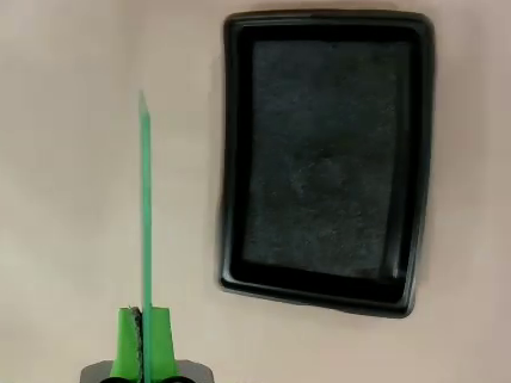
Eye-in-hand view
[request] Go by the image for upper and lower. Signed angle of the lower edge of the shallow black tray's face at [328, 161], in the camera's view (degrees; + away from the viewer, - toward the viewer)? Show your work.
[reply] Normal (right, down, forward): x=-0.23, y=0.10, z=-0.97
Result: 2
